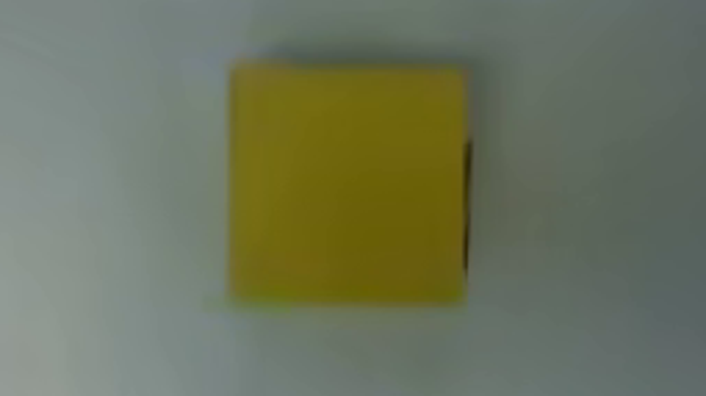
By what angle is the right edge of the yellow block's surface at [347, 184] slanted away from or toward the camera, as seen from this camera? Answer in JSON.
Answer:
{"direction": "away", "degrees": 3}
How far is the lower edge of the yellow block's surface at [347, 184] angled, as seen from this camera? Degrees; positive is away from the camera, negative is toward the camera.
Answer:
0
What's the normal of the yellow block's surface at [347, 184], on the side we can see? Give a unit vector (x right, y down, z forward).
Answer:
[0.05, 0.01, -1.00]
